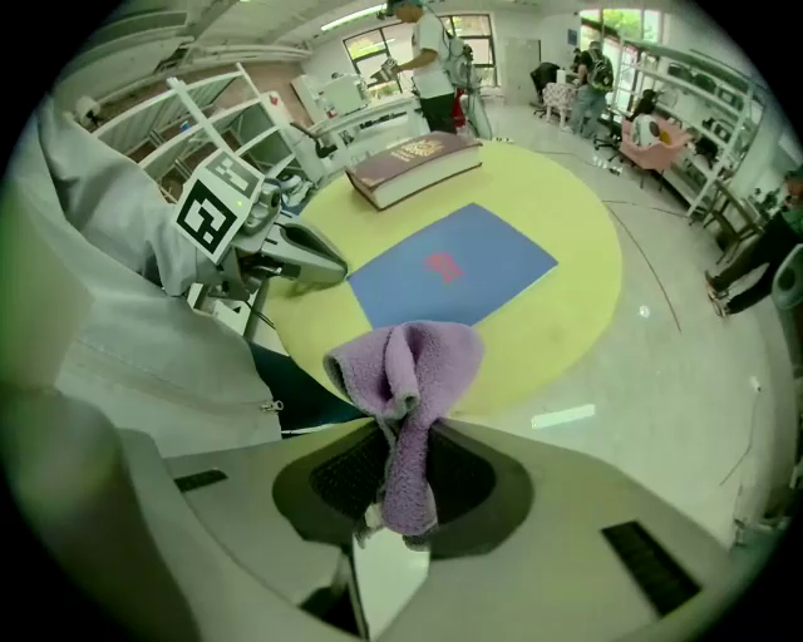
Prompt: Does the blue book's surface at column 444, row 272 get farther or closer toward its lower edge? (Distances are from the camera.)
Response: Closer.

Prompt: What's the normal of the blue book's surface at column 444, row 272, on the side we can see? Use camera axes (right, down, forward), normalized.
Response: x=-0.29, y=-0.39, z=-0.87

